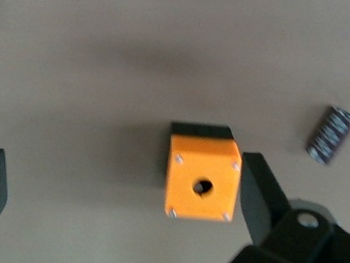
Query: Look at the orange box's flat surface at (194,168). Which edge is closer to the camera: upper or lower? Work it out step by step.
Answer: Normal (right, down, forward): (0.04, 0.48, -0.88)
Result: the upper edge
